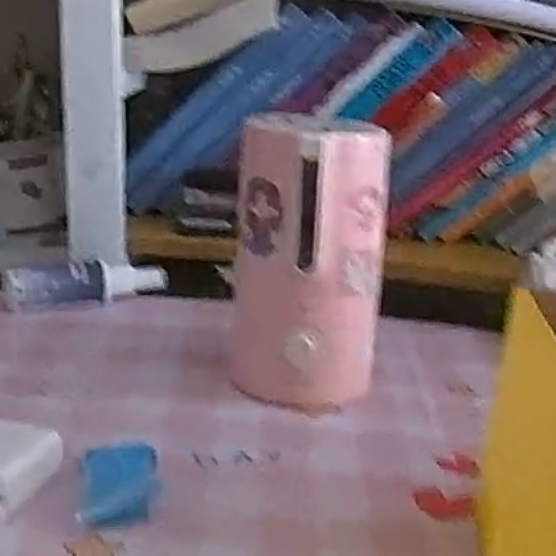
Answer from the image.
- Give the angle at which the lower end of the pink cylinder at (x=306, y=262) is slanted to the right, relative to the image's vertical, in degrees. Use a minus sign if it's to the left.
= -1
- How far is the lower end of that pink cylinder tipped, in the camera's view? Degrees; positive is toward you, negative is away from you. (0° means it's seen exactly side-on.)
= -14
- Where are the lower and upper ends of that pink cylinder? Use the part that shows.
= (x=301, y=408) and (x=308, y=116)
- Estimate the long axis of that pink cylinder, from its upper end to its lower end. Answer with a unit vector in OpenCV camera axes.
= [-0.03, 0.97, 0.26]
